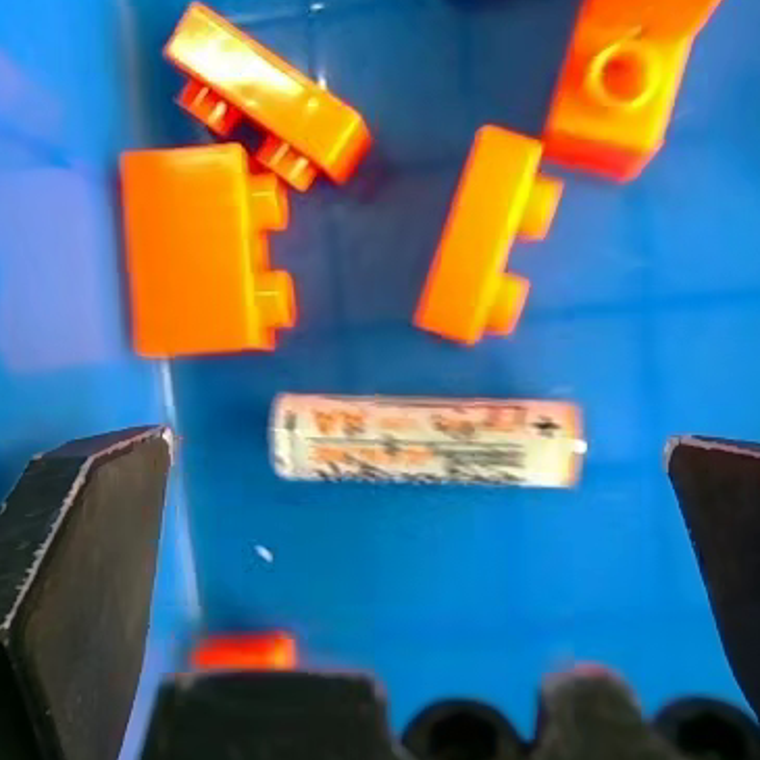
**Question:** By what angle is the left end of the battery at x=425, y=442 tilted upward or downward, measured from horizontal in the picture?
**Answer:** Up by 1 degree

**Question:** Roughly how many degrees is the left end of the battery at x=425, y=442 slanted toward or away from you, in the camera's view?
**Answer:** 0 degrees

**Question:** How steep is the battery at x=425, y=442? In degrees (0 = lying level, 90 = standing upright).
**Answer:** 0 degrees

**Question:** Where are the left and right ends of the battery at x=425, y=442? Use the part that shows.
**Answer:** x=269, y=440 and x=586, y=445

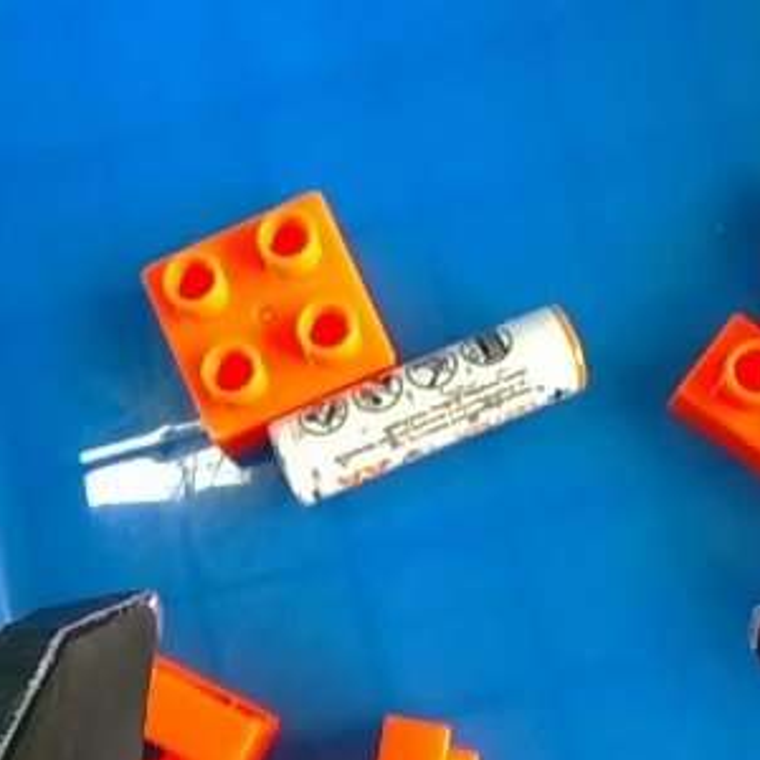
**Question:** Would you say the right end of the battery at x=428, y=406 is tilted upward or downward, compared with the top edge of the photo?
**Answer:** Up

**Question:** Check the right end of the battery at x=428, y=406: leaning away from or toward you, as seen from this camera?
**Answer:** Away

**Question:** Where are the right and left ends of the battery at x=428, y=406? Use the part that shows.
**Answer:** x=579, y=342 and x=281, y=468

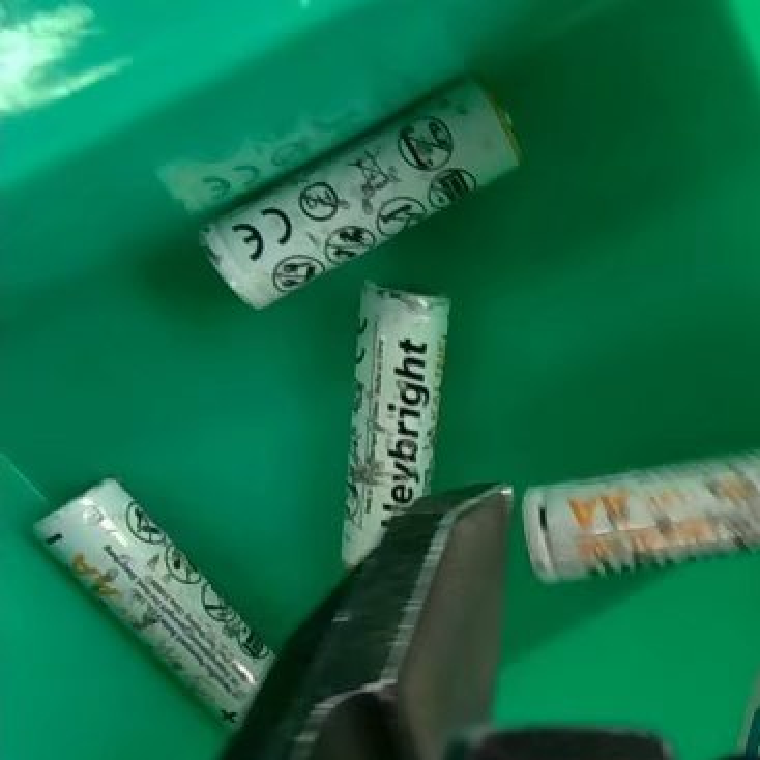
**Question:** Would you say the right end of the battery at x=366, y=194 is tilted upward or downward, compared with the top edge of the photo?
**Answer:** Up

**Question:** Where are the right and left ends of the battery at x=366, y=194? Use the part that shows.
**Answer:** x=503, y=111 and x=225, y=280

